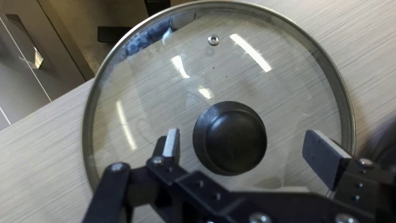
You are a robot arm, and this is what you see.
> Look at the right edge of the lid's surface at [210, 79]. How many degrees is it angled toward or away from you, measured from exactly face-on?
Away by 6°
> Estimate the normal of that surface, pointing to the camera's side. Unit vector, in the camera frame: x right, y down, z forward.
(0.04, -0.04, -1.00)
